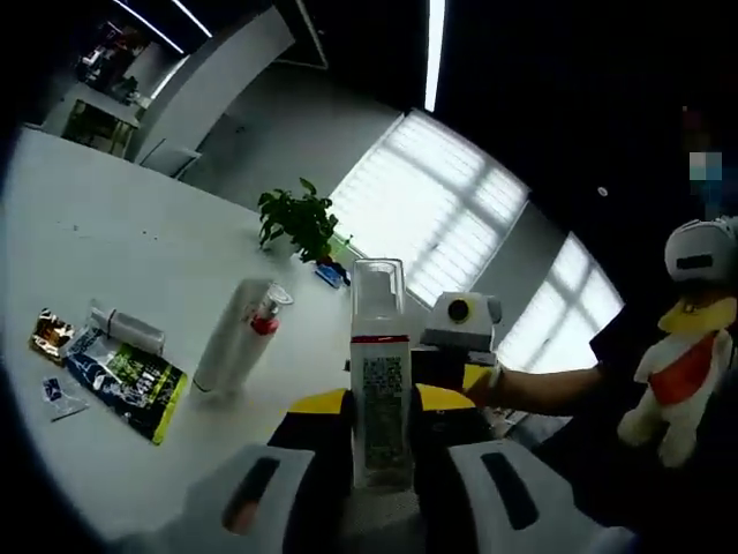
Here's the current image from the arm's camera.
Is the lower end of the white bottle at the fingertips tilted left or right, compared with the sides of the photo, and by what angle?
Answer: 2 degrees right
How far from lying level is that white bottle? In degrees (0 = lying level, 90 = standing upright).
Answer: 44 degrees
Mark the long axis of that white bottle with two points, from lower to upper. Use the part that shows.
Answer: (384, 490) and (377, 258)
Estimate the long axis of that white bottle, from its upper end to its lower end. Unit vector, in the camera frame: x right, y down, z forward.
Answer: (0.02, 0.93, -0.36)
